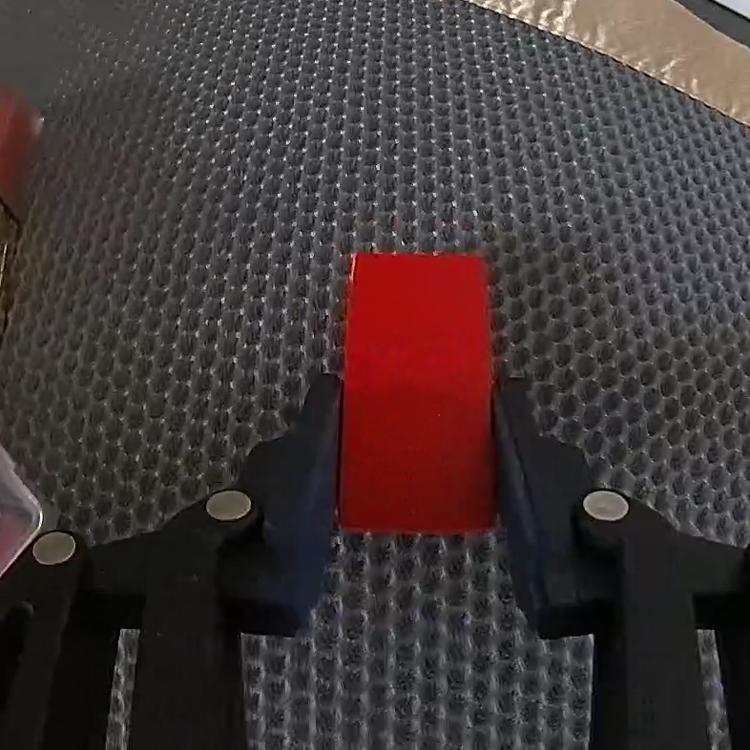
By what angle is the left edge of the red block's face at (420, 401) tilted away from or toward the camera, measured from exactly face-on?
away from the camera by 1 degree

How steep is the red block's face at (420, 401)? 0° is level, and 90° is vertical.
4 degrees

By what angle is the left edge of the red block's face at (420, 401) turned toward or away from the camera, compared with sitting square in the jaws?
away from the camera by 2 degrees

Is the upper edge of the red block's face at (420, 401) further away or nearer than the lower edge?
further away

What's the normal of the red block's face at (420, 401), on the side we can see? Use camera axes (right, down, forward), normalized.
(-0.09, -0.33, -0.94)

